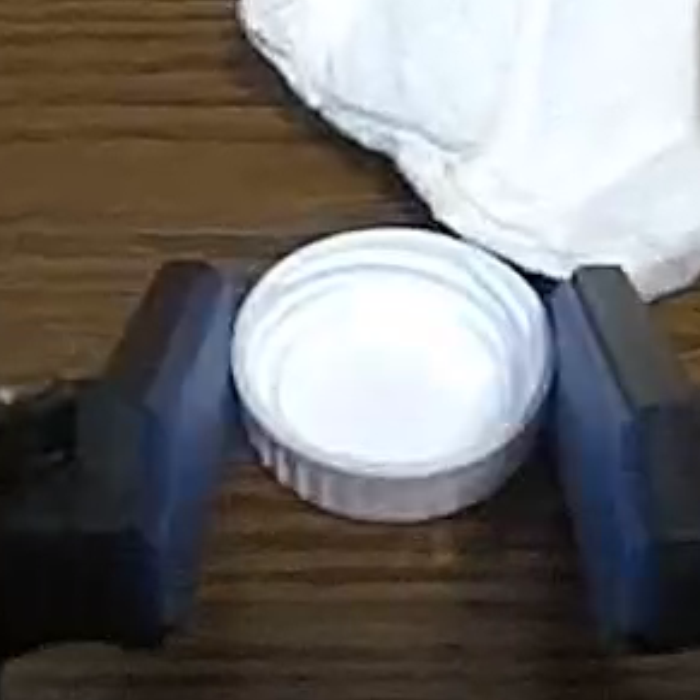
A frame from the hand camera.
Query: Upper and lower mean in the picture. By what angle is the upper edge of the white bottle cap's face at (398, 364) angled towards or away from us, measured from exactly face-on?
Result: 24 degrees away from us
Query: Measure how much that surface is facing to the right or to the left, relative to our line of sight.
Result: 2 degrees to the right
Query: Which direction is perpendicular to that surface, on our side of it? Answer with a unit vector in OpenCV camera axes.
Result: [0.02, -0.41, -0.91]
